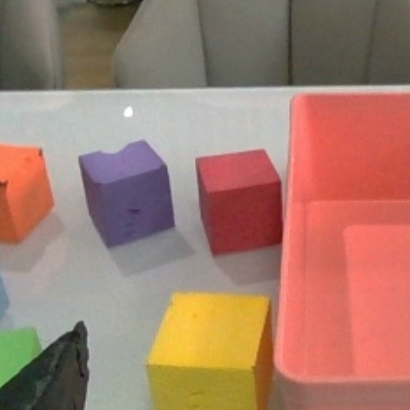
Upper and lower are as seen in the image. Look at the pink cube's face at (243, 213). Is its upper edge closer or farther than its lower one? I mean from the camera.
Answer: closer
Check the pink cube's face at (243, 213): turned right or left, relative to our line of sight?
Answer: right
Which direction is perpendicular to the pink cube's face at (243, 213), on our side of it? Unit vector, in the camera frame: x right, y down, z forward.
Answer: [0.14, 0.53, -0.84]
